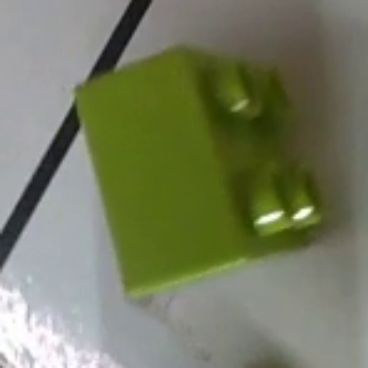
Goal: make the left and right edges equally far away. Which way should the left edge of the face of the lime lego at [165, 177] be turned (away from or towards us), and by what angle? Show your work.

Normal (right, down, forward): (-0.37, -0.01, -0.93)
Result: Turn it towards us by 23 degrees.

